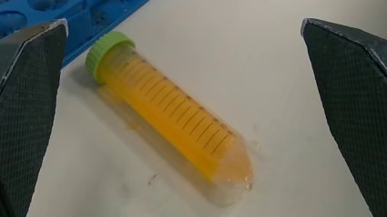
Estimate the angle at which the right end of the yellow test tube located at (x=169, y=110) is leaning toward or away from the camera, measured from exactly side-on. Toward the camera by 19°
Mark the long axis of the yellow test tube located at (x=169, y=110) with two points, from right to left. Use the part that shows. (x=251, y=185) and (x=95, y=43)
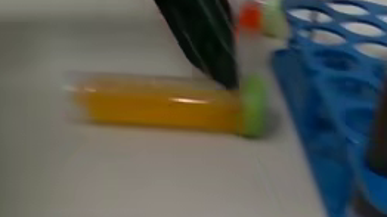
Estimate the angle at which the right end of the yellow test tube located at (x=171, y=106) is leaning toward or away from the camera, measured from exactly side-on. Away from the camera by 1°
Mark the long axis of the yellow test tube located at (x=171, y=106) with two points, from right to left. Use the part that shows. (x=266, y=113) and (x=74, y=99)
